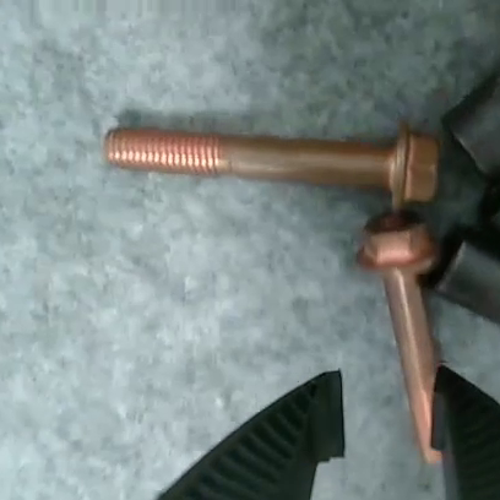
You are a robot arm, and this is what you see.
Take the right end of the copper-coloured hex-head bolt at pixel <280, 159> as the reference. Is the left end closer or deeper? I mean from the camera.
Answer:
deeper
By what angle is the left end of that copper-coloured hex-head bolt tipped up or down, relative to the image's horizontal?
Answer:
4 deg up
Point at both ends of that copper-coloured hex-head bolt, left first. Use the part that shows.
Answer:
<104, 145> and <438, 171>
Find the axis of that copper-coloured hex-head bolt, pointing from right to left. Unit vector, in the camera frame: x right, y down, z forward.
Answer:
x=-0.96, y=-0.07, z=0.29
